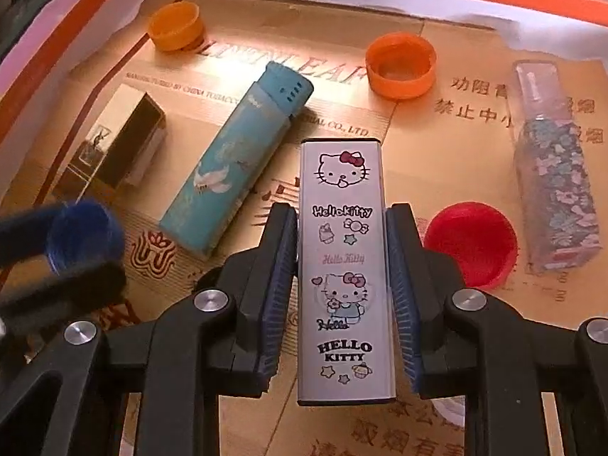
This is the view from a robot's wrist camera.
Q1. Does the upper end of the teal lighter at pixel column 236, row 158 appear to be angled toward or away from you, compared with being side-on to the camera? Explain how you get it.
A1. Ends: upper column 295, row 70; lower column 180, row 246
Axis, lower to upper (right, down, forward): (0.49, -0.86, 0.16)
Result: Away

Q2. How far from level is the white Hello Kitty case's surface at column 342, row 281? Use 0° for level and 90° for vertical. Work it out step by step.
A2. Normal (right, down, forward): (-0.16, -0.30, -0.94)
Up: (-0.19, -0.37, -0.91)
Result: 5°

